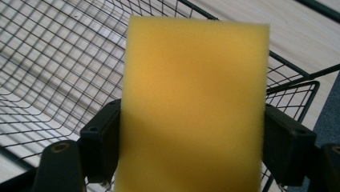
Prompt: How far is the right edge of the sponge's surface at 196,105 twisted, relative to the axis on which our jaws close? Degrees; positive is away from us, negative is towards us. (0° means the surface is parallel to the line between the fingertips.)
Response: -1

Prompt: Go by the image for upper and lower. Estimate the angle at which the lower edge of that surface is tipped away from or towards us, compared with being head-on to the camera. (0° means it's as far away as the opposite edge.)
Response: away by 3°

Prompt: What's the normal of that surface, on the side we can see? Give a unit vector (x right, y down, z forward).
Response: [0.00, 0.00, -1.00]

